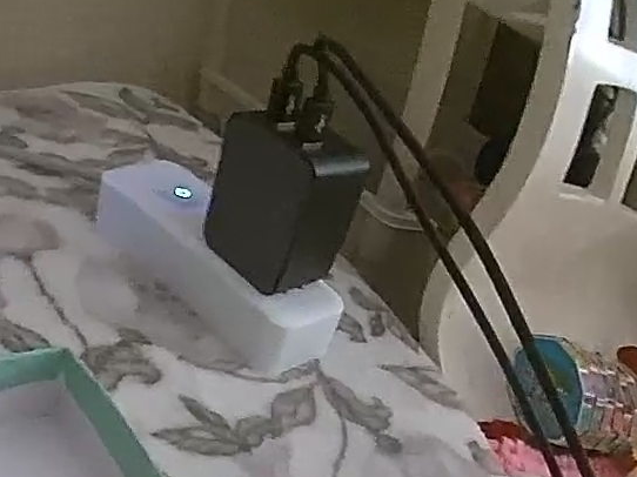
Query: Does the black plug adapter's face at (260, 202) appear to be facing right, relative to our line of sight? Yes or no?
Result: No
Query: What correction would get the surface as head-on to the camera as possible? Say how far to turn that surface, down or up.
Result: Turn it up by 15 degrees
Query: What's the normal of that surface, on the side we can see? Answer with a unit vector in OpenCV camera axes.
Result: x=-0.58, y=0.21, z=-0.79
